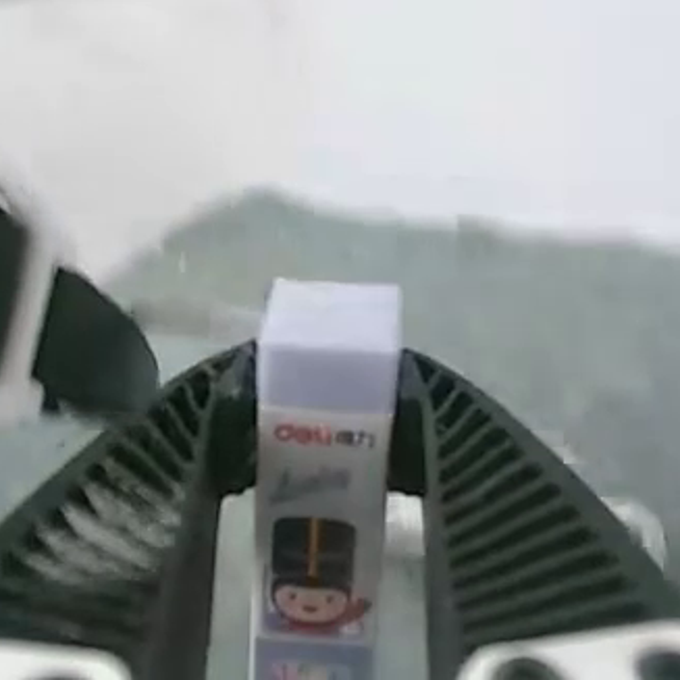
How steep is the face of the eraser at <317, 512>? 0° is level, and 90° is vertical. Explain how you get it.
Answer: Normal (right, down, forward): [-0.11, 0.52, -0.85]
Up: [-0.31, -0.79, -0.53]
Result: 86°.
